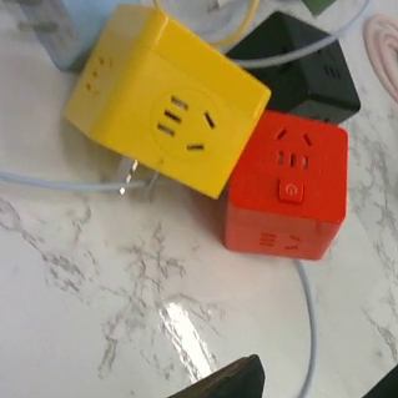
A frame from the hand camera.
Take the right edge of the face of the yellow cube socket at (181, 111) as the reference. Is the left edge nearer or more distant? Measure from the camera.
Nearer

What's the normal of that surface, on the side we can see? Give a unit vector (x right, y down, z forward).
[0.33, 0.26, -0.91]

